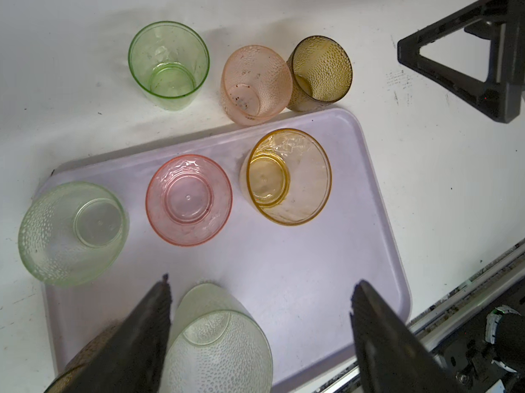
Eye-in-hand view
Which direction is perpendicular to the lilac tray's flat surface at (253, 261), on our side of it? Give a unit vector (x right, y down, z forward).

[0.27, 0.01, -0.96]

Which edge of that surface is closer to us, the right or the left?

The left edge.

